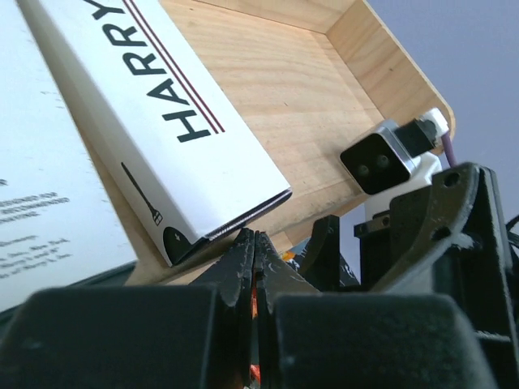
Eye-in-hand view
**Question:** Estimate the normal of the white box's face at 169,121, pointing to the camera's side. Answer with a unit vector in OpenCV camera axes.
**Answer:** (0.55, -0.47, -0.69)

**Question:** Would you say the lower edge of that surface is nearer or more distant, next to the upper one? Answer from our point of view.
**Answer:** Nearer.

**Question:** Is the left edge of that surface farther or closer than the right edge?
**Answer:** Closer.

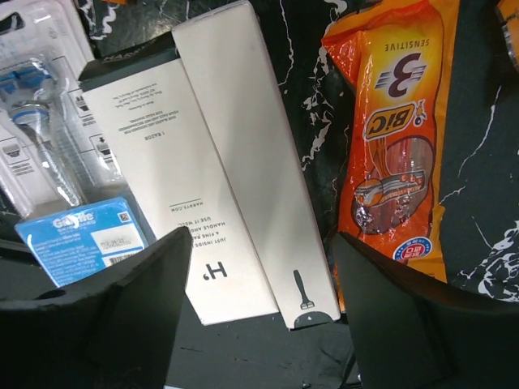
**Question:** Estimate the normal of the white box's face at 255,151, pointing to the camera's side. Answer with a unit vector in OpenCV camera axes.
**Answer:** (-0.10, 0.42, -0.90)

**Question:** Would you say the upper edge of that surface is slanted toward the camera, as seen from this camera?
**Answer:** Yes.

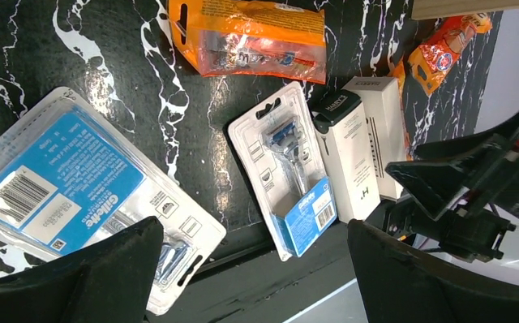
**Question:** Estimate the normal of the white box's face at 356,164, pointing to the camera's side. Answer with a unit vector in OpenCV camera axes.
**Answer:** (0.59, 0.24, -0.77)

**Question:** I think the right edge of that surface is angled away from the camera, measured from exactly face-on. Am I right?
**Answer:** Yes.

